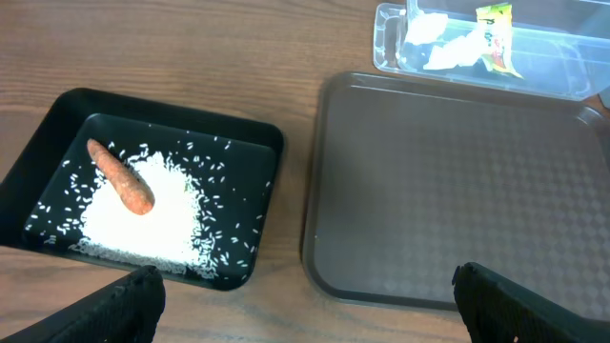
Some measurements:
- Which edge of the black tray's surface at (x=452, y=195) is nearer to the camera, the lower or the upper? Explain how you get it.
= Normal (right, down, forward): x=0.05, y=-0.40, z=-0.91
Result: the lower edge
